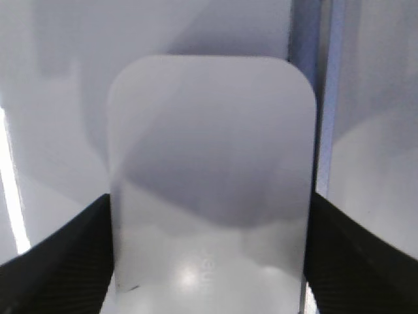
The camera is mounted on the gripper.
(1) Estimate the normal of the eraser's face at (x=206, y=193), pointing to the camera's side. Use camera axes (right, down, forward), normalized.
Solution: x=0.05, y=0.23, z=-0.97
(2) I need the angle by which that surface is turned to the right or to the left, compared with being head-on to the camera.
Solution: right by 2 degrees
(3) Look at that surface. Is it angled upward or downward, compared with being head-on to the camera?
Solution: down
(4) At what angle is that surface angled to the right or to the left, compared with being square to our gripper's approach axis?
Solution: right by 1 degree
